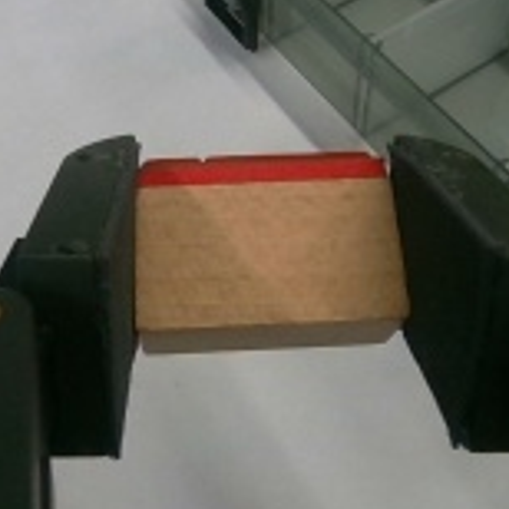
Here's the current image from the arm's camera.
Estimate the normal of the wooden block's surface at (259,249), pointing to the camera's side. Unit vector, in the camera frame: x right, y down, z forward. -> [0.06, -0.29, -0.96]
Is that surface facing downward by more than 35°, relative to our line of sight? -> No
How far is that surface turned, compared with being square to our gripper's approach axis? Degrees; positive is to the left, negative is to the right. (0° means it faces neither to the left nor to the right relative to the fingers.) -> 0
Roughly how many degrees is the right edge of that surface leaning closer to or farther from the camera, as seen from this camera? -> Farther from the camera by 4°
